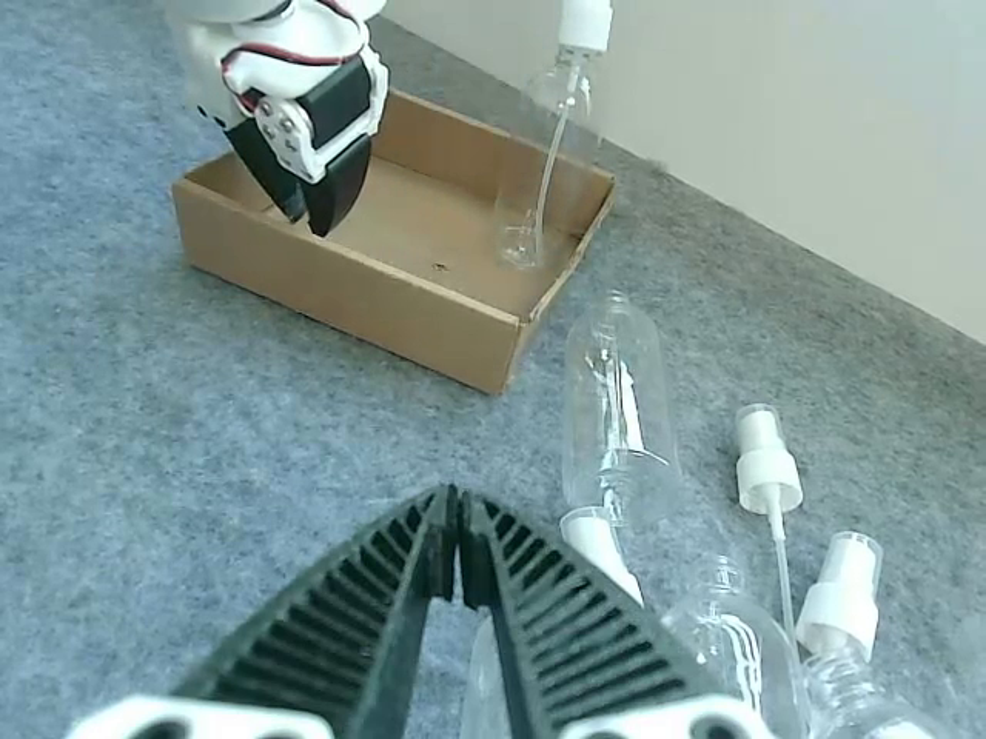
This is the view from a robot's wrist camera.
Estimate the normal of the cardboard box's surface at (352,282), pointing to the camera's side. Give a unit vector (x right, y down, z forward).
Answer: (-0.41, 0.58, -0.70)
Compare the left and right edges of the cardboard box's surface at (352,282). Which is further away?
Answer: Left.
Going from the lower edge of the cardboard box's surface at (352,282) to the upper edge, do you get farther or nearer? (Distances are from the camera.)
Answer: Nearer.
